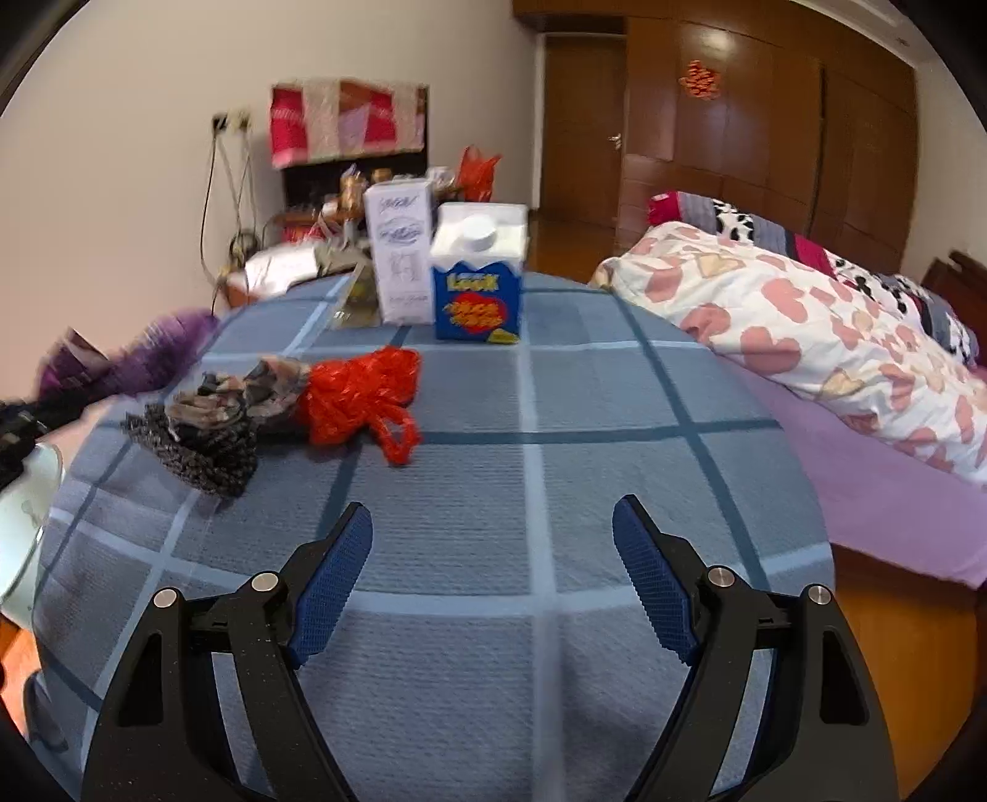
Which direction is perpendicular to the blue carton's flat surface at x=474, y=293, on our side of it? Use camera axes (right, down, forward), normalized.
(-0.11, 0.59, -0.80)
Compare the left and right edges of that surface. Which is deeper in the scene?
The left edge
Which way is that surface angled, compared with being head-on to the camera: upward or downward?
Downward
